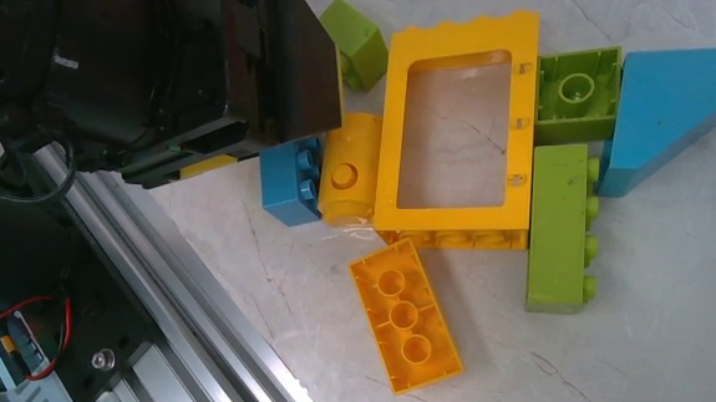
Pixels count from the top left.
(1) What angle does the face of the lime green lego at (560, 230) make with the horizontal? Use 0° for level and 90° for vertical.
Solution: 1°
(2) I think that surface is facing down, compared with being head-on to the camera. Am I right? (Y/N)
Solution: N
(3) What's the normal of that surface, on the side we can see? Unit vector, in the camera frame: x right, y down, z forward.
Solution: x=-0.29, y=-0.32, z=-0.90
